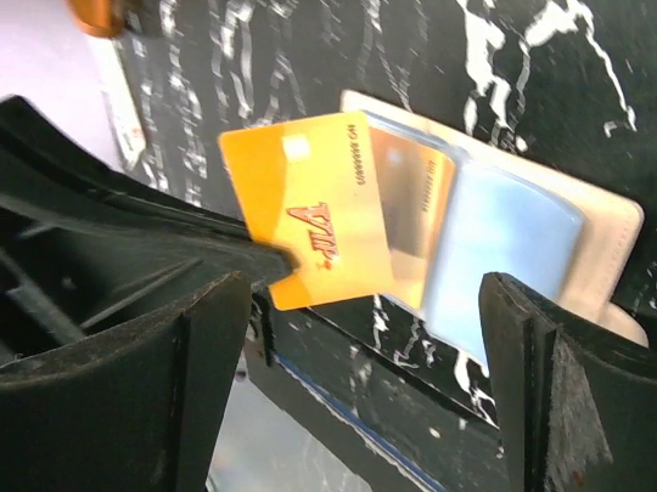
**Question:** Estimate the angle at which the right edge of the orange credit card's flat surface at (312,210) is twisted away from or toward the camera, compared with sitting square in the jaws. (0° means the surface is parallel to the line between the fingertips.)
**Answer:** Away by 5 degrees.

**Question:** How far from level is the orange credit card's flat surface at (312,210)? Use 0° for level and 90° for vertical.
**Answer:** 53 degrees.

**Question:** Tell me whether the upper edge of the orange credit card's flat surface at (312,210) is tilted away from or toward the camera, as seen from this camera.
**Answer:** Toward.

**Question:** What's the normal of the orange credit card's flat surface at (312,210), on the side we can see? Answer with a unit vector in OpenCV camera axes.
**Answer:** x=0.01, y=0.53, z=-0.85

